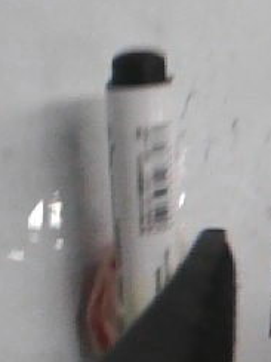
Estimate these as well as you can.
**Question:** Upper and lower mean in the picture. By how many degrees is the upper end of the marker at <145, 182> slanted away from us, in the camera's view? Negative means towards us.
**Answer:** -21

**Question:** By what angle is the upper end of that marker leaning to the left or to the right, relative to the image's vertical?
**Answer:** 2° to the left

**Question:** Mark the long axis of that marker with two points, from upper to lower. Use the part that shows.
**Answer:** <139, 51> and <150, 321>

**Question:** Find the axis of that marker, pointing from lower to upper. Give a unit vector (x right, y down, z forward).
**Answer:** (-0.06, -0.94, -0.35)

